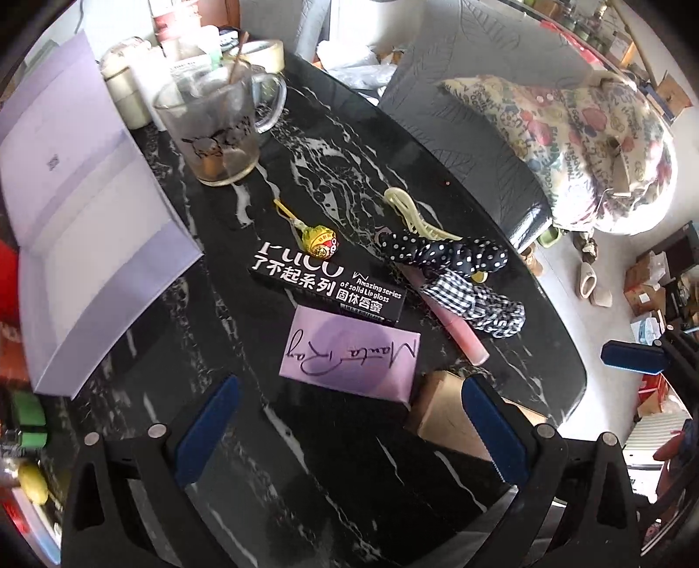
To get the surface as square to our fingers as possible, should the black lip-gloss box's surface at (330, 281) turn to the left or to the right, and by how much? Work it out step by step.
Normal (right, down, forward): [0.07, -0.34, -0.94]
Fingers: [-0.01, -0.22, 0.97]
Result: turn it to the left by 3 degrees

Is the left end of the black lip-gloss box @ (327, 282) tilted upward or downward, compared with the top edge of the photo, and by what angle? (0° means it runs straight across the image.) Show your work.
Ends: left (254, 254); right (401, 311)
Result: upward by 21 degrees

